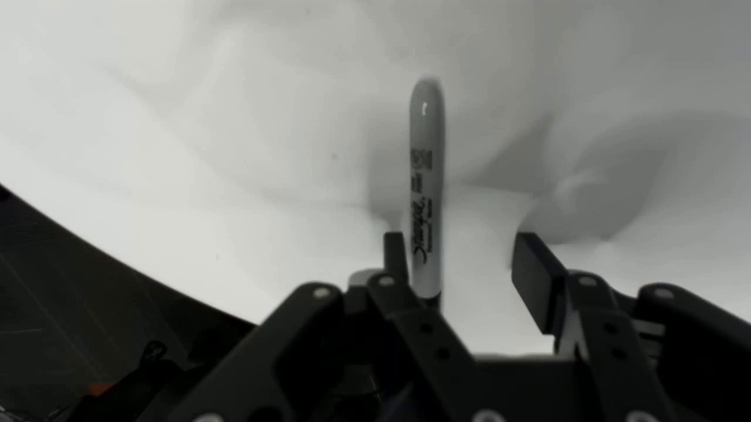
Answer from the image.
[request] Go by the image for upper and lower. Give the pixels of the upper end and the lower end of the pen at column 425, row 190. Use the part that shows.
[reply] column 426, row 78 and column 425, row 298
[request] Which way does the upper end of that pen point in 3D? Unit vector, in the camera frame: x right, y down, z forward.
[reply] [-0.05, -0.89, -0.45]
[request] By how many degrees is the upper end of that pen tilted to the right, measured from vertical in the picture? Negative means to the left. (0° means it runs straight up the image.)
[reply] 0
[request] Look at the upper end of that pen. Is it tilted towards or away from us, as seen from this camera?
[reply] Towards
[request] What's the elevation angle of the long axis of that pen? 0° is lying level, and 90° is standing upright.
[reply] 3 degrees
